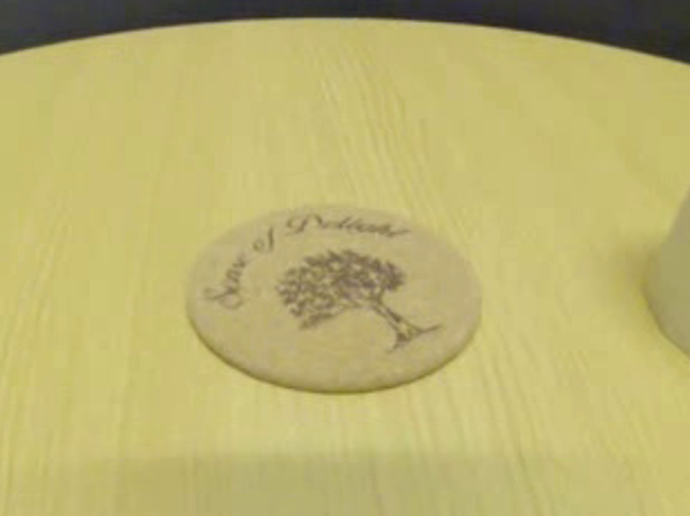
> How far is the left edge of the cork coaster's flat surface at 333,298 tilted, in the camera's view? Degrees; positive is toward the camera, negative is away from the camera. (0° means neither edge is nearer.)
2
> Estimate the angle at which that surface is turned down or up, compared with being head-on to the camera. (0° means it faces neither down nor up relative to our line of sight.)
46° up.
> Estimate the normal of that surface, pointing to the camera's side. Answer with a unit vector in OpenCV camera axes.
(0.04, -0.76, -0.65)
